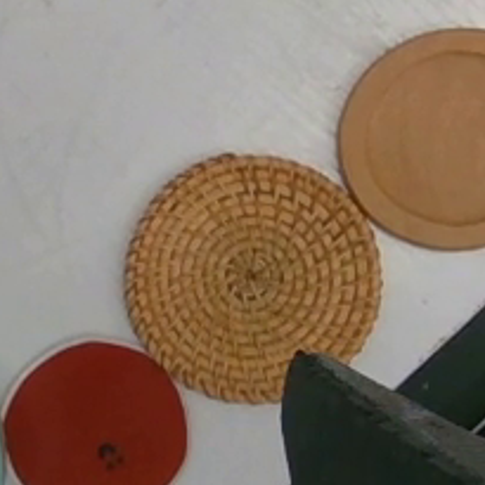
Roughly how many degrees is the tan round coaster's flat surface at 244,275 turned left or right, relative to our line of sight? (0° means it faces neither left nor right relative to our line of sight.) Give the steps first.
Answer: Normal (right, down, forward): (-0.07, 0.01, -1.00)
Result: 4 deg left
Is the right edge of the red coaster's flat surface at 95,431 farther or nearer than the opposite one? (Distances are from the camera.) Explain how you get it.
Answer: Normal (right, down, forward): (-0.08, 0.02, -1.00)
Result: nearer
